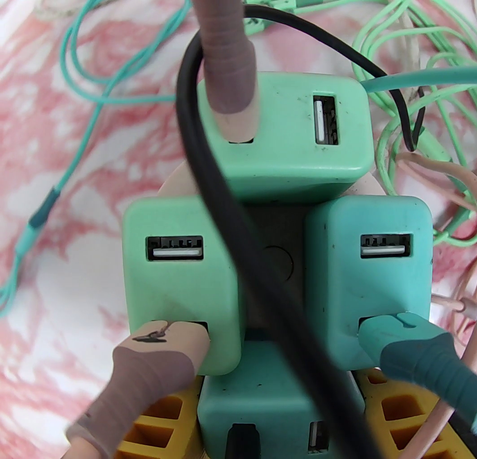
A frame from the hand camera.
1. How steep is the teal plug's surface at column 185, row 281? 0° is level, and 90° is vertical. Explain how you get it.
Normal (right, down, forward): [-0.06, -0.01, -1.00]
Up: [-0.01, 0.06, -1.00]
Result: 5 degrees.
